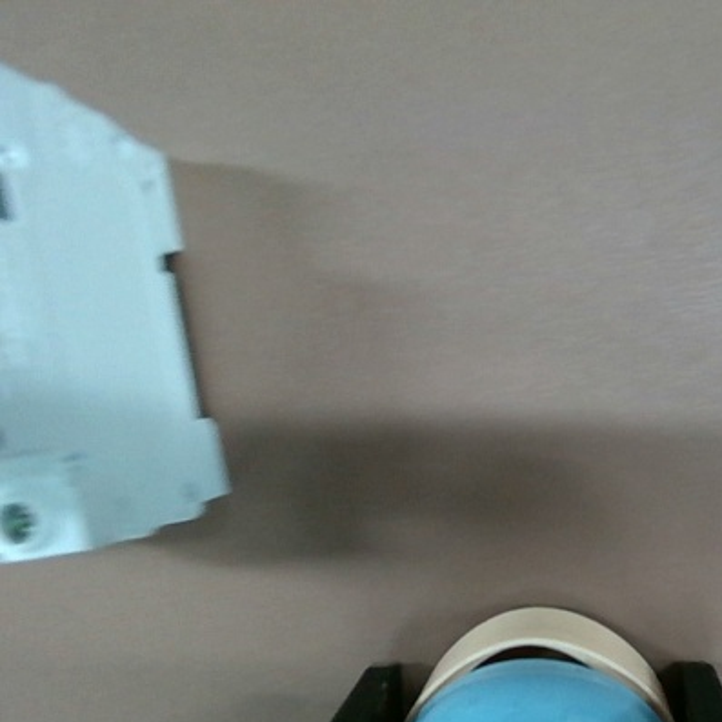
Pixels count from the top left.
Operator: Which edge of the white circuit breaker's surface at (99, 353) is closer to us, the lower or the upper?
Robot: lower
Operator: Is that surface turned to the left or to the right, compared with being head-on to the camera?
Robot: right
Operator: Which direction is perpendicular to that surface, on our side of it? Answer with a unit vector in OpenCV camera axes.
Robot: (0.93, -0.16, -0.33)
